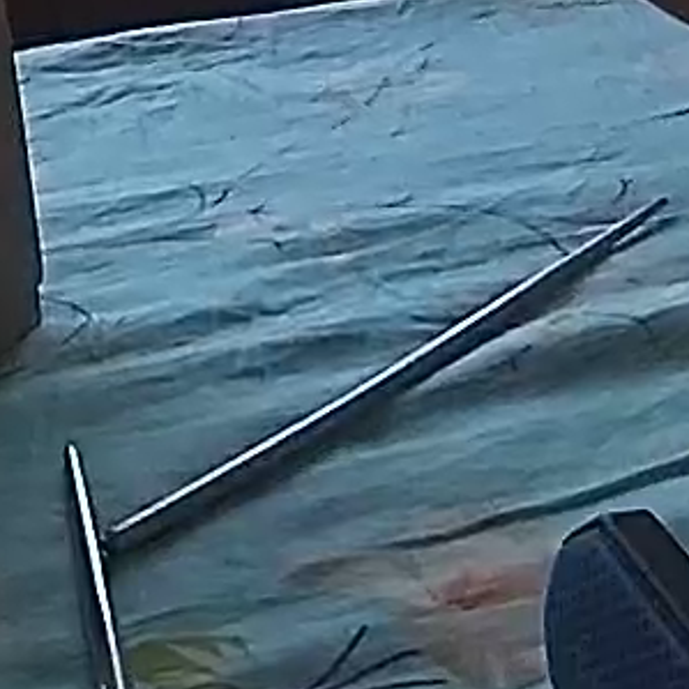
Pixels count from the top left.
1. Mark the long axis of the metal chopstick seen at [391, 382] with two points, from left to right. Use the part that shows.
[108, 548] and [665, 202]
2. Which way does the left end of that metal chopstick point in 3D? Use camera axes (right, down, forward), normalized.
(-0.69, 0.39, -0.61)
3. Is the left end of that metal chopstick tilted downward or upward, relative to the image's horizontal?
downward
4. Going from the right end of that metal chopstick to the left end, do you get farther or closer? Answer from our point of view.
closer
